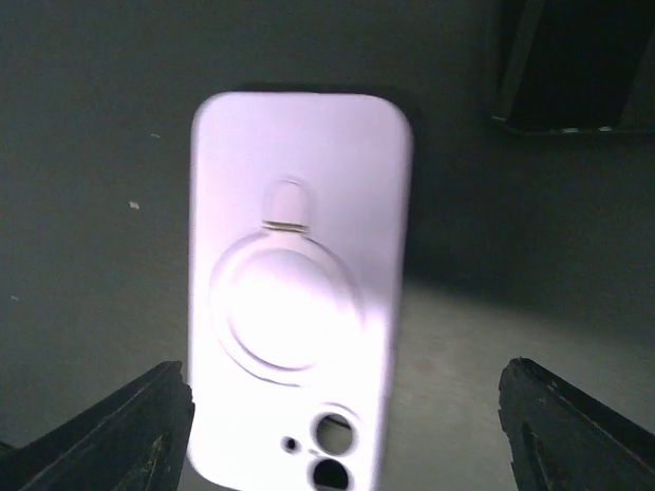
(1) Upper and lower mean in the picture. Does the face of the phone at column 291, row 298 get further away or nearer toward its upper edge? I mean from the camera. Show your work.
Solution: Normal (right, down, forward): [-0.27, 0.13, -0.95]
Result: nearer
